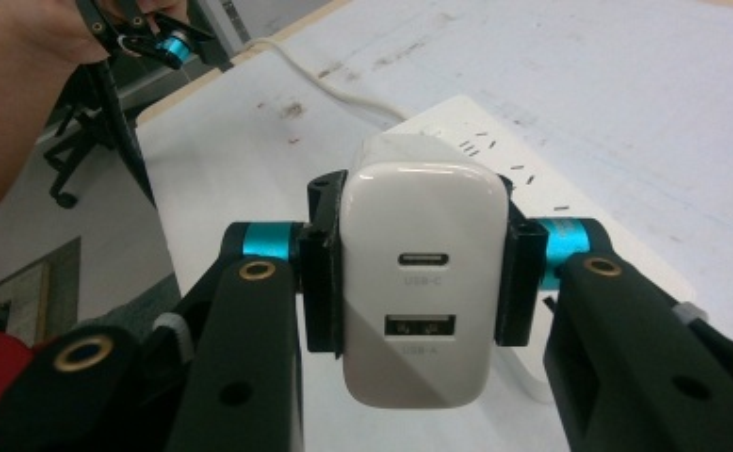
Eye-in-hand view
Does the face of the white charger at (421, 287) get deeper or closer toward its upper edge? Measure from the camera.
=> closer
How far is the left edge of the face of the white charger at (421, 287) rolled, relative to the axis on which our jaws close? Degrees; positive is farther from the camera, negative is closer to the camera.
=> 3
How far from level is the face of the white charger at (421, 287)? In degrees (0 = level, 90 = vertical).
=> 55 degrees
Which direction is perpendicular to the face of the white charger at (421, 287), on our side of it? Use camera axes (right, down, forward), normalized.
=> x=-0.06, y=0.25, z=-0.97
